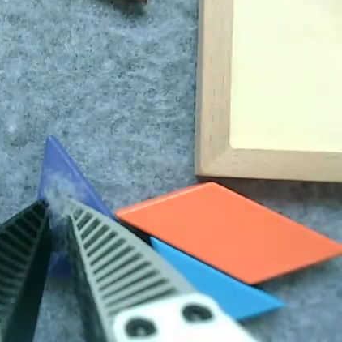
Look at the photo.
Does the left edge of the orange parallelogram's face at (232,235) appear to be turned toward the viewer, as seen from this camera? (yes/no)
yes

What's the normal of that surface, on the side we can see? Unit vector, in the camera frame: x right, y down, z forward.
[0.17, 0.02, -0.99]

